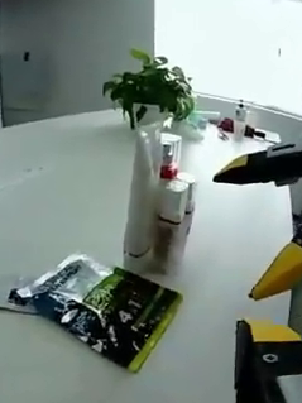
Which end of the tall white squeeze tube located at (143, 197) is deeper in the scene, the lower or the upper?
The lower end.
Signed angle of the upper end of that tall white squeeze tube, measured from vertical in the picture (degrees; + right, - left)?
5
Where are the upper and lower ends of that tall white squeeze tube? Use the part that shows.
(148, 122) and (134, 272)
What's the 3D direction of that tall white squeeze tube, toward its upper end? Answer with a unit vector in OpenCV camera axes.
[0.10, -0.89, -0.45]
